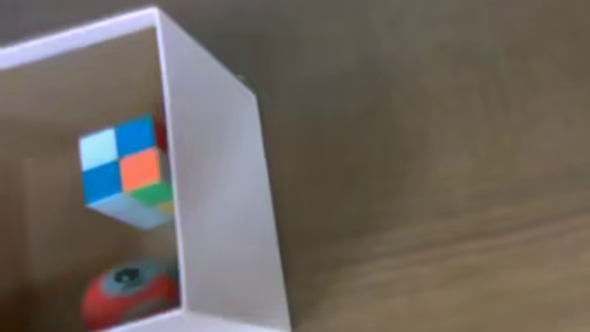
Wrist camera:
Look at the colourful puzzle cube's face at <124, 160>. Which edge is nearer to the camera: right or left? the right edge
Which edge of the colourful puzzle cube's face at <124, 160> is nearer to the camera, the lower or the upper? the lower edge
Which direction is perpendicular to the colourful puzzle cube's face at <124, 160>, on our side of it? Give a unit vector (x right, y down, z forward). [-0.44, -0.38, -0.82]
